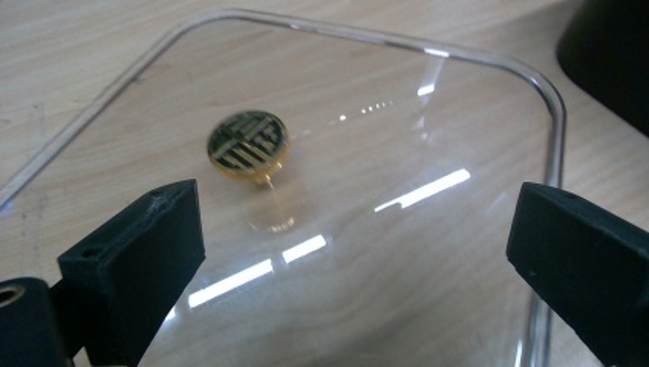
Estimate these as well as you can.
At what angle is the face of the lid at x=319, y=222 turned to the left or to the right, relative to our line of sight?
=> 6 deg to the left
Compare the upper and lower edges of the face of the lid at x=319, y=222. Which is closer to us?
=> the lower edge
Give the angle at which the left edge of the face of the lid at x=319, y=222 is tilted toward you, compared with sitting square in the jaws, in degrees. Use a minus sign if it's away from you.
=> -5
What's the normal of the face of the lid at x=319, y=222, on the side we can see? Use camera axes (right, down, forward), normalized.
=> (-0.08, -0.53, -0.84)
